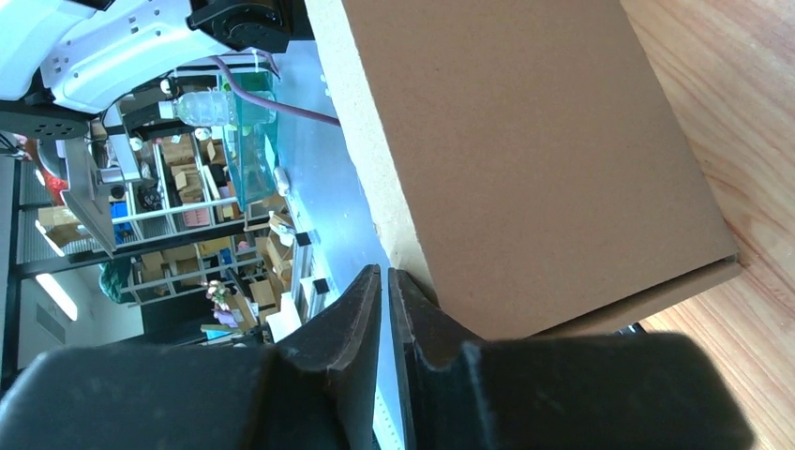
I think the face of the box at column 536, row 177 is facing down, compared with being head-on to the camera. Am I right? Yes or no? no
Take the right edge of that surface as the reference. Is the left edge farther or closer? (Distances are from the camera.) closer
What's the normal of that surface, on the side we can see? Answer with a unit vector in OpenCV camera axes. (0.28, -0.24, -0.93)
